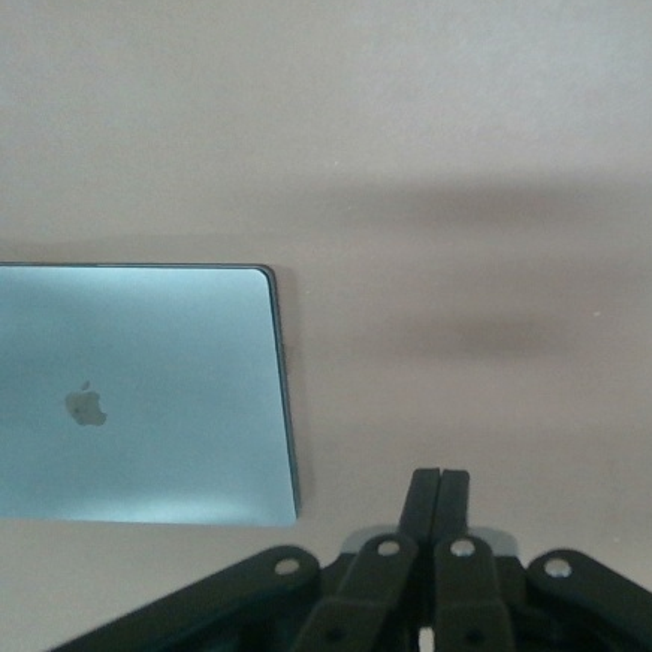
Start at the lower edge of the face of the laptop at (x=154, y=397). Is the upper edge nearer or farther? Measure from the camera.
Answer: nearer
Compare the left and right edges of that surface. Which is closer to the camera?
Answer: right
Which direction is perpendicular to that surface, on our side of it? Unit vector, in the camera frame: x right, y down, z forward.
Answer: (-0.29, 0.33, -0.90)
